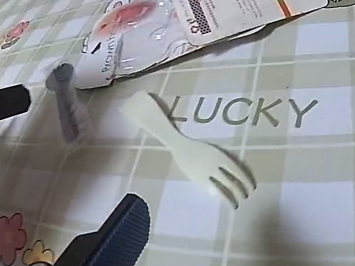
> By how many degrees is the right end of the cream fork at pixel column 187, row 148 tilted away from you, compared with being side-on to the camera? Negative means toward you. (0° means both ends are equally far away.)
-42
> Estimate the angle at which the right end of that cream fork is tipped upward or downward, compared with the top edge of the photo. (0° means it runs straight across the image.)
39° down
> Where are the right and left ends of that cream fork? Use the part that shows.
column 248, row 197 and column 127, row 98
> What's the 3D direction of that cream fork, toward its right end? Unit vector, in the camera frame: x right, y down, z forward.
[0.58, 0.46, -0.68]
